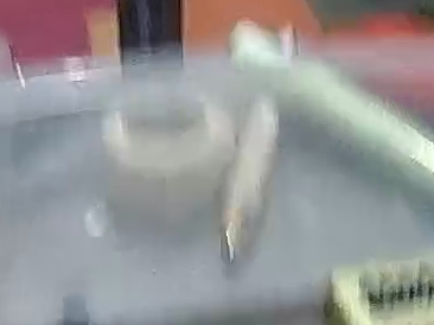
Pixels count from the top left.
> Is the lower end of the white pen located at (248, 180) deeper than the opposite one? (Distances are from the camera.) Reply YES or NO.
YES
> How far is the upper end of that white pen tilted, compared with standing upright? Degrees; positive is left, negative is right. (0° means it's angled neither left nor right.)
-8
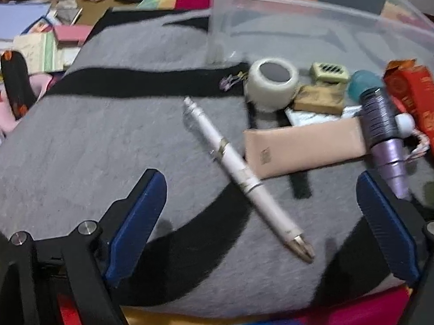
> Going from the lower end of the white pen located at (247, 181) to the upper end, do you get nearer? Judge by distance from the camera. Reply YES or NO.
NO
